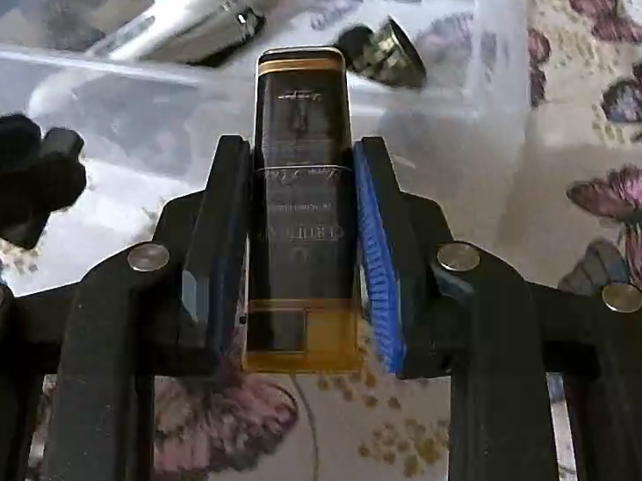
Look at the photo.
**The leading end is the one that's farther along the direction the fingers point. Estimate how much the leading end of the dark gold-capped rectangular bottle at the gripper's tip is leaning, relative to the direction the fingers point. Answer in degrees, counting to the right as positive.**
1

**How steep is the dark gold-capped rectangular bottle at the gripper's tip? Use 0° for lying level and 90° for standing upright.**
13°

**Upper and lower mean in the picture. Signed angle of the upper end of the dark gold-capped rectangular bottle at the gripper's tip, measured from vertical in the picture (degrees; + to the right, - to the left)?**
1

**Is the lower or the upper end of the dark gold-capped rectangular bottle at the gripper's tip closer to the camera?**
lower

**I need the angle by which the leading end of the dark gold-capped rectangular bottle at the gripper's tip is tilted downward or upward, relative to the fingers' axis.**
36° up

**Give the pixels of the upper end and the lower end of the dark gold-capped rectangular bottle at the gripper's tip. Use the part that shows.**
[303, 47] and [300, 372]

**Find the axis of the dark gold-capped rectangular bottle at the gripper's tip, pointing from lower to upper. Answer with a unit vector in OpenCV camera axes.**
[-0.01, -0.96, 0.29]

